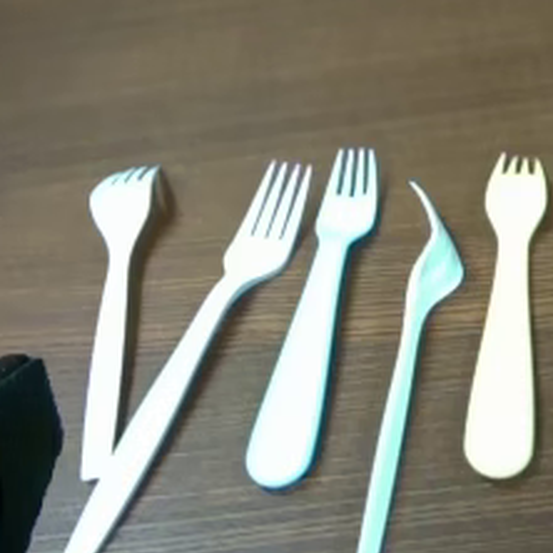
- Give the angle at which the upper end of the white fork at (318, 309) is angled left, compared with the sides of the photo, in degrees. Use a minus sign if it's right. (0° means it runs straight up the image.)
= -15
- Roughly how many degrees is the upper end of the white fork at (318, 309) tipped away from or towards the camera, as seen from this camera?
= 40° away
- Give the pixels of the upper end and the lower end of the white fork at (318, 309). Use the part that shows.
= (362, 148) and (270, 488)
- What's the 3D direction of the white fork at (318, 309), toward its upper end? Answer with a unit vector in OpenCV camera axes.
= [0.24, -0.74, 0.63]
